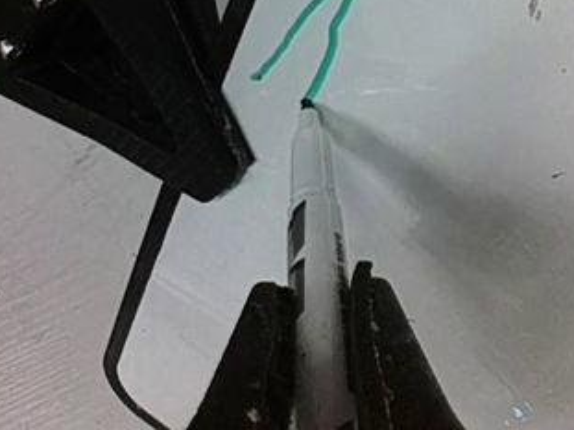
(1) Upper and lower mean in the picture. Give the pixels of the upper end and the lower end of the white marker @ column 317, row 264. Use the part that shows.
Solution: column 307, row 100 and column 328, row 429
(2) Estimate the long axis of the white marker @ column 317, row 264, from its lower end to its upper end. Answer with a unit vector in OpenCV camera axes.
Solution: [0.00, -0.65, 0.76]
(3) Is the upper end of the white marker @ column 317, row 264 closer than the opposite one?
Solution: no
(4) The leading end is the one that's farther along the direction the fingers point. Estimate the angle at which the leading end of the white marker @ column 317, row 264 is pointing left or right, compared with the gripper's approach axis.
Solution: left by 2 deg
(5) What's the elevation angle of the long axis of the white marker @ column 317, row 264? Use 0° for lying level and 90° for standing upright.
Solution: 31 deg
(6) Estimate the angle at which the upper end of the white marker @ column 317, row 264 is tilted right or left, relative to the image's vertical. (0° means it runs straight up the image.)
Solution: left by 4 deg
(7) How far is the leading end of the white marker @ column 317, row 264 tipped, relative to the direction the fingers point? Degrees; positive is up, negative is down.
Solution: -6
